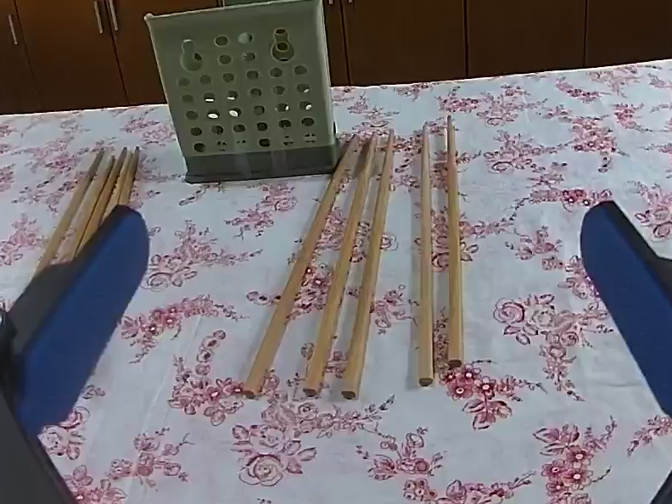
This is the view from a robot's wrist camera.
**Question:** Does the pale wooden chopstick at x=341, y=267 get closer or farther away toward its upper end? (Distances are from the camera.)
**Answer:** farther away

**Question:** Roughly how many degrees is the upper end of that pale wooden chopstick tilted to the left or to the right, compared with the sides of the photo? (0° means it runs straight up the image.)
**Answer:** 13 degrees to the right

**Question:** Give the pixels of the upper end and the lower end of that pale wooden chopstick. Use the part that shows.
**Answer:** x=372, y=137 and x=310, y=396

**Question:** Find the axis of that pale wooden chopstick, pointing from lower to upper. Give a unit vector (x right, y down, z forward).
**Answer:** [0.17, -0.66, 0.73]

